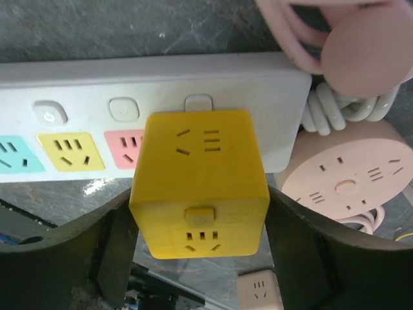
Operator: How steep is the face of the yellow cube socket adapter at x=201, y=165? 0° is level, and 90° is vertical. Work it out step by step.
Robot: Normal (right, down, forward): (-0.04, -0.63, -0.77)
Up: (0.03, 0.70, -0.71)
Result: 84°
